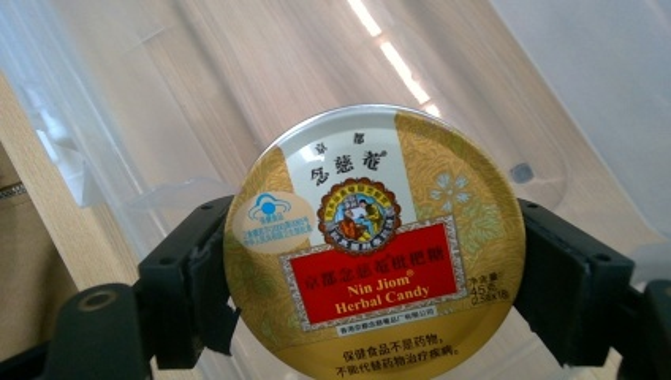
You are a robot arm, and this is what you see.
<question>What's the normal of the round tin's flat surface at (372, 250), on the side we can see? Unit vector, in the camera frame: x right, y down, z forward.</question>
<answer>[-0.02, 0.23, -0.97]</answer>
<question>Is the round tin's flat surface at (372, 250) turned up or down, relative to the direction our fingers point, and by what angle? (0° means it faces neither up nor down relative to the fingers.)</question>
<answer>up by 5°</answer>
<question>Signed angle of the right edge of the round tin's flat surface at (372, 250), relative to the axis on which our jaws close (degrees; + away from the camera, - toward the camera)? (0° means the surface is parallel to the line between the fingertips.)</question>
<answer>-1</answer>
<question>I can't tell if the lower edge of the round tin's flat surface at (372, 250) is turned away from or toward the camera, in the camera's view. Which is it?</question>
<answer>away from the camera</answer>
